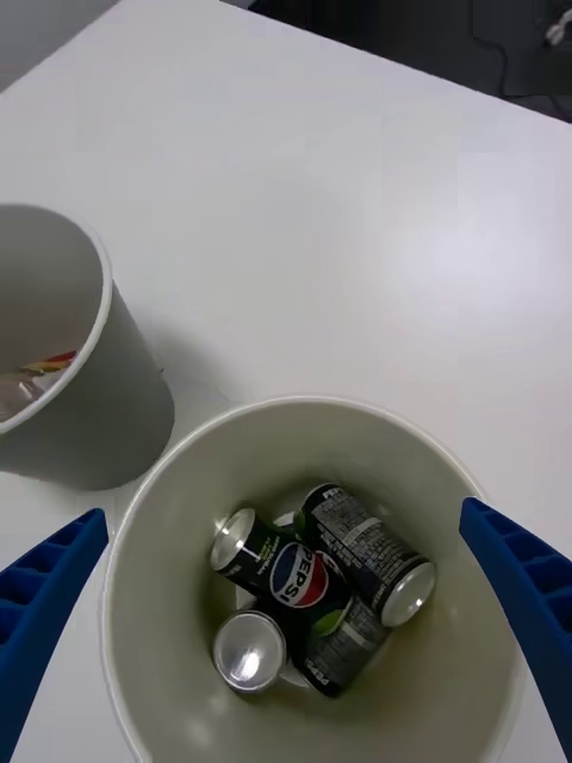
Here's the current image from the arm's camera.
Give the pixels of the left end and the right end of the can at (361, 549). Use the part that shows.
(307, 496) and (421, 606)
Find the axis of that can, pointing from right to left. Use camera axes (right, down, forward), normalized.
x=-0.57, y=-0.41, z=0.71
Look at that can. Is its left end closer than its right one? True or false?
False.
